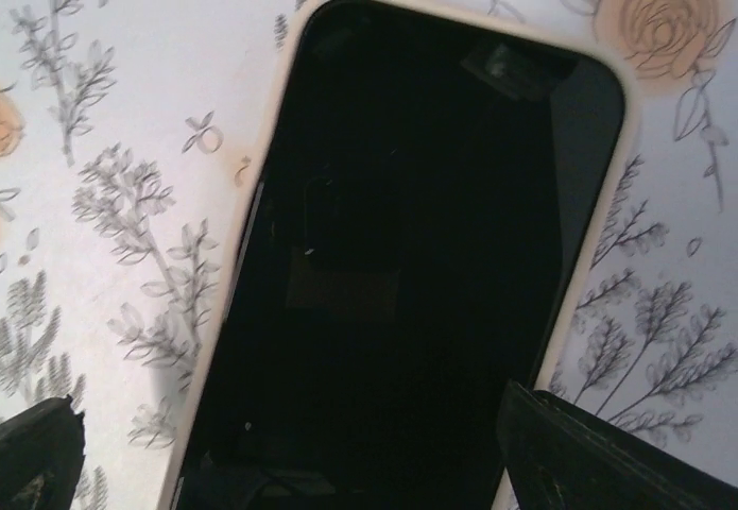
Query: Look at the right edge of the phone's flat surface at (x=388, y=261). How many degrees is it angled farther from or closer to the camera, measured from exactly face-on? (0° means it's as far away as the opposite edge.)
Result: 8 degrees farther from the camera
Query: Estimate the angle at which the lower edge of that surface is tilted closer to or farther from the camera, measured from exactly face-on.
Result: 5 degrees farther from the camera
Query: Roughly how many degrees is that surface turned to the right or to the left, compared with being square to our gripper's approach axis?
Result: 3 degrees to the left
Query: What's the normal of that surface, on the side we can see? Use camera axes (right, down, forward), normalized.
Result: x=0.09, y=0.07, z=-0.99
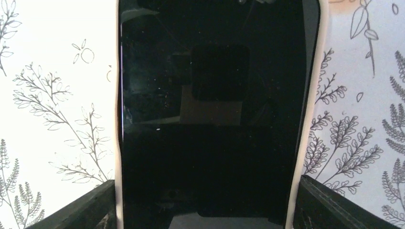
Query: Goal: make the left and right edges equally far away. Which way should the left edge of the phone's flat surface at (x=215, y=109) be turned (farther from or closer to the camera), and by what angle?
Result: turn it 4 degrees farther from the camera
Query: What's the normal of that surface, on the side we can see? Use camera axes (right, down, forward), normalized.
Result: x=0.01, y=0.16, z=-0.99
